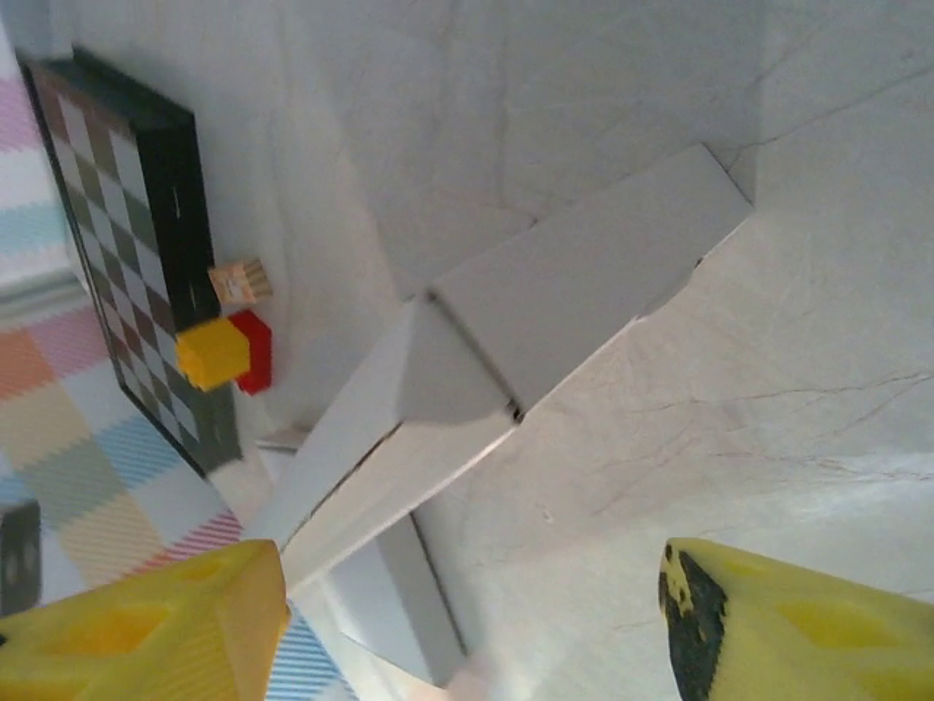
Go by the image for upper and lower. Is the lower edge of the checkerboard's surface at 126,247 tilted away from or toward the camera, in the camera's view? Away
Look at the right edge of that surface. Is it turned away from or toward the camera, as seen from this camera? Toward
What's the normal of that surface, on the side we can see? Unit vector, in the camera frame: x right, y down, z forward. [-0.64, 0.40, -0.66]
